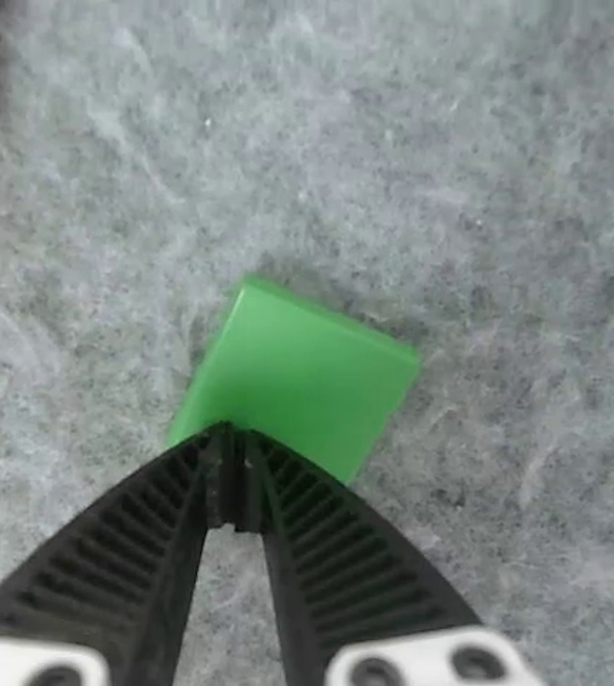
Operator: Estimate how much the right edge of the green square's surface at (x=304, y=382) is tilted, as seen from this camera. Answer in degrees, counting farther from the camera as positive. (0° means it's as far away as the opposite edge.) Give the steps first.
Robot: Normal (right, down, forward): (0.09, 0.25, -0.96)
Result: 5
